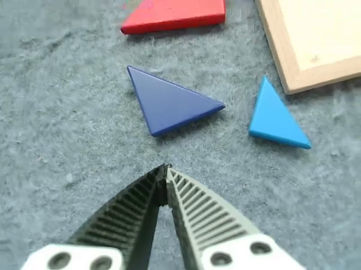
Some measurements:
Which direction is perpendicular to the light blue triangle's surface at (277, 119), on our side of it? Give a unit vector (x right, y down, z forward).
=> x=-0.15, y=-0.21, z=-0.97
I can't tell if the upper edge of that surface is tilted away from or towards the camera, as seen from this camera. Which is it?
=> Away.
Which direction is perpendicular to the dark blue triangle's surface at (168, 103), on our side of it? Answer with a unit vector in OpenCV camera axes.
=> x=-0.13, y=-0.14, z=-0.98
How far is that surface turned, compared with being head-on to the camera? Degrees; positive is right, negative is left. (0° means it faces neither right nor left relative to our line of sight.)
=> -10
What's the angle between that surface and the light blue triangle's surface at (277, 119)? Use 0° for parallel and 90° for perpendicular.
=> 4 deg.
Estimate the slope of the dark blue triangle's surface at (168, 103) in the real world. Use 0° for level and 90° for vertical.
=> 2 deg.
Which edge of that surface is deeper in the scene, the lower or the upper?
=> Upper.
